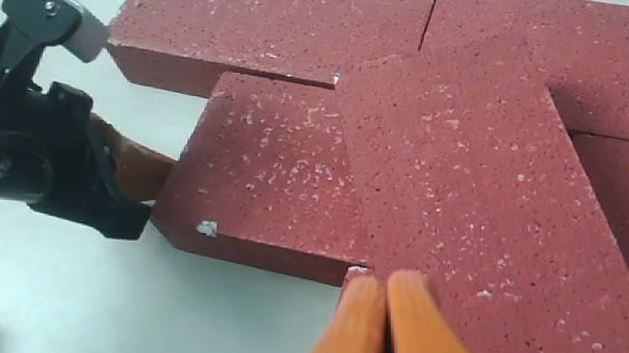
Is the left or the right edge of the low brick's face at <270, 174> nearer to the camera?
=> right
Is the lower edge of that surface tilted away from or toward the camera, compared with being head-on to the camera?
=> toward
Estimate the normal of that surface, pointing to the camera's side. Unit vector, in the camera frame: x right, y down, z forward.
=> (-0.17, -0.51, -0.84)
